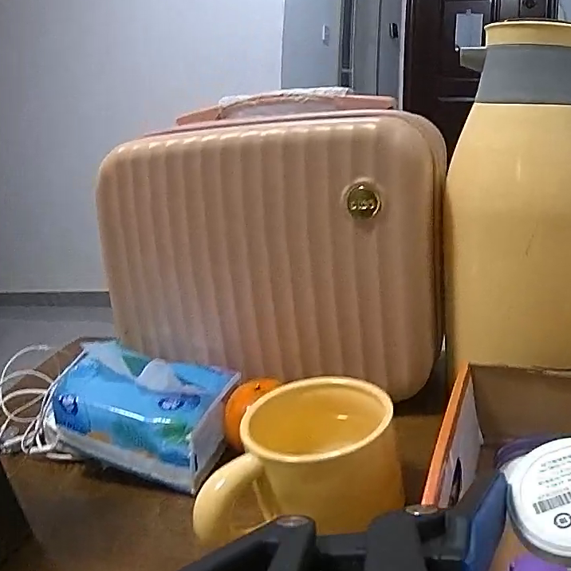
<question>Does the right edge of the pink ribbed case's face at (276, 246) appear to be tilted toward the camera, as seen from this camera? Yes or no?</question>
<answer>Yes.</answer>
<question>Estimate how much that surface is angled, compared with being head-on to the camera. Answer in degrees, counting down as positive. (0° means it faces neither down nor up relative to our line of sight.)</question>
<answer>15</answer>
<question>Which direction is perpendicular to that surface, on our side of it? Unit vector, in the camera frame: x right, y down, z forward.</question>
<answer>[-0.35, 0.31, -0.89]</answer>
